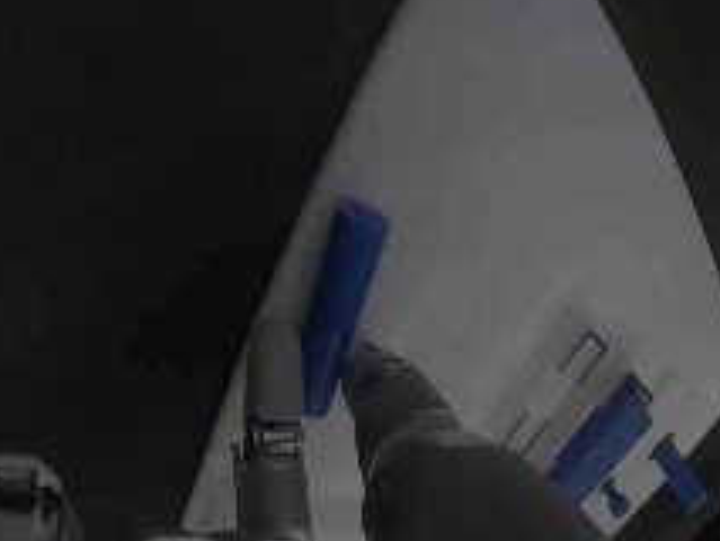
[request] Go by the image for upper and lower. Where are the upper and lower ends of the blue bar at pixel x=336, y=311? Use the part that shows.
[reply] x=365, y=204 and x=309, y=417
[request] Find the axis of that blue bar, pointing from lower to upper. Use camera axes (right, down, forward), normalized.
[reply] [0.30, -0.88, -0.35]
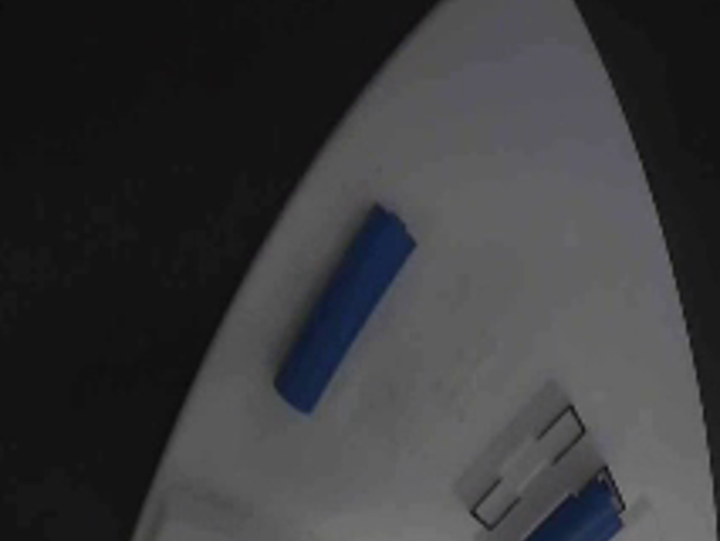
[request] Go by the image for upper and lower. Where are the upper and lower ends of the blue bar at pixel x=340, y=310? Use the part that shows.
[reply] x=399, y=220 and x=287, y=401
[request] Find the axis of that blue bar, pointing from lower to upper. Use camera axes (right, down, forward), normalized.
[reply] [0.60, -0.80, -0.07]
